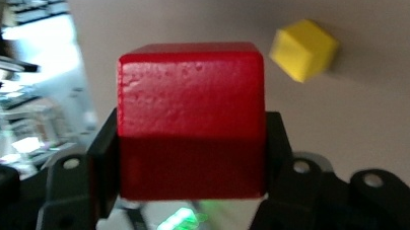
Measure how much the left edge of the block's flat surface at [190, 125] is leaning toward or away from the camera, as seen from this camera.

7° away from the camera

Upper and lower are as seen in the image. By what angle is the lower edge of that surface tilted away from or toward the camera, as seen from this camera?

14° away from the camera

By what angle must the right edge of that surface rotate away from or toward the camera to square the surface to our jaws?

turn it 3° away from the camera

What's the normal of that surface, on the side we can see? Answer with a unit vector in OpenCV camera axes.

[-0.09, 0.22, -0.97]

